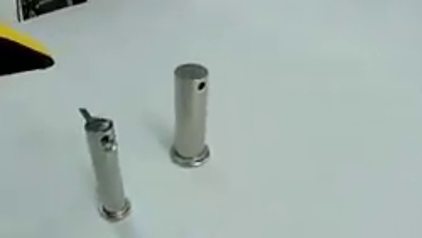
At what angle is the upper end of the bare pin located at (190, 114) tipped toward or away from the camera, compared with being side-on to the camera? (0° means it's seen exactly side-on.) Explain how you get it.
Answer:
Ends: upper (192, 63); lower (189, 166)
Axis, lower to upper (right, down, forward): x=0.06, y=-0.82, z=-0.58
Result: 35 degrees toward
